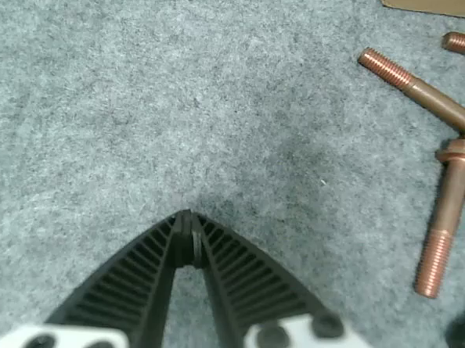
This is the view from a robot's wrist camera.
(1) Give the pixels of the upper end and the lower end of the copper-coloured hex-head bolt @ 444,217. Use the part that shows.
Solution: 462,138 and 426,296
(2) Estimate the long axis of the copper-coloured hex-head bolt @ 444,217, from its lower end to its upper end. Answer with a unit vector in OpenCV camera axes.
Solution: (0.35, -0.91, 0.22)
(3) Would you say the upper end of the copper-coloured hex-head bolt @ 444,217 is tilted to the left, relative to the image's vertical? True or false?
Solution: false
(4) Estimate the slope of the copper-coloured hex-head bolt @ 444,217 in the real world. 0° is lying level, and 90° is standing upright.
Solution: 3 degrees
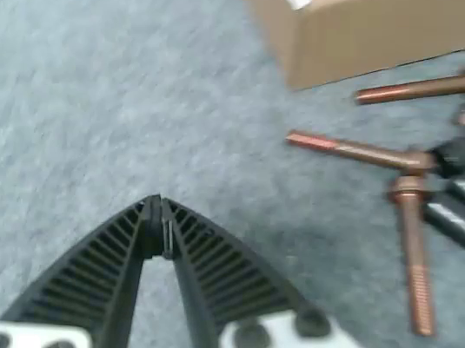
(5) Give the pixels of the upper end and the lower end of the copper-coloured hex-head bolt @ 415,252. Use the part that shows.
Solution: 405,176 and 424,335
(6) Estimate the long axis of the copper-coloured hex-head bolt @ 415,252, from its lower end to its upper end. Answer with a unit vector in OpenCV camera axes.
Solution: (0.09, -0.91, 0.40)
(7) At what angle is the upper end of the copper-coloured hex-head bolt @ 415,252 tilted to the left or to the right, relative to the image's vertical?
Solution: left by 7 degrees
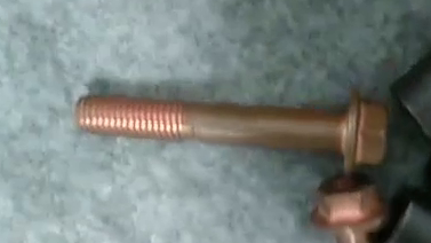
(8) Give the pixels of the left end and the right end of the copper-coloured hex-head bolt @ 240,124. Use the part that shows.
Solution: 75,112 and 387,135
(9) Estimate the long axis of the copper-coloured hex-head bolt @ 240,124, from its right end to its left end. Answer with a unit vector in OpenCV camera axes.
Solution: (-0.96, -0.05, 0.29)
